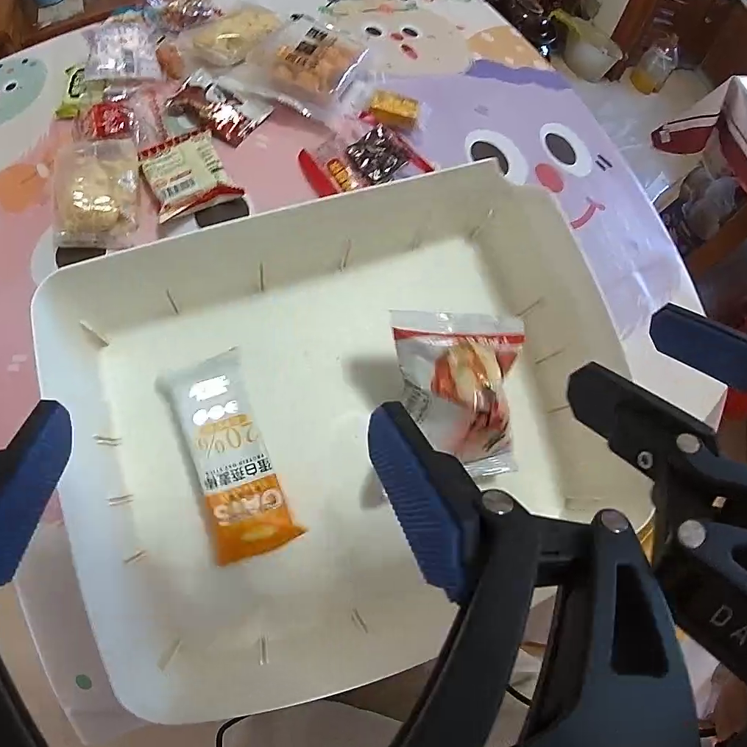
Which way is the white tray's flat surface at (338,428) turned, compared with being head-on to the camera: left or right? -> Right
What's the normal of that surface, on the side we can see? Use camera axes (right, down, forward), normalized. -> [0.23, -0.21, -0.95]
